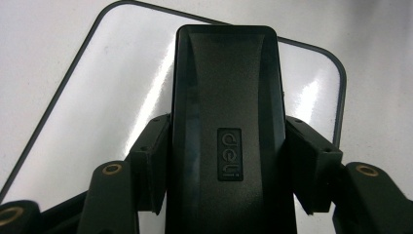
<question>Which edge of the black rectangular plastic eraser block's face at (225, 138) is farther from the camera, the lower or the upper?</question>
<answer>the upper edge</answer>
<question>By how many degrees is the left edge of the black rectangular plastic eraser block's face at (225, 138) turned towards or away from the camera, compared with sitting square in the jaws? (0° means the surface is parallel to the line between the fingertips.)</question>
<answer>2 degrees towards the camera</answer>
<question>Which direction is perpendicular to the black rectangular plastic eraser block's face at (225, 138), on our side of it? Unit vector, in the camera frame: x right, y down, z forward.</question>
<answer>(0.03, -0.31, -0.95)</answer>
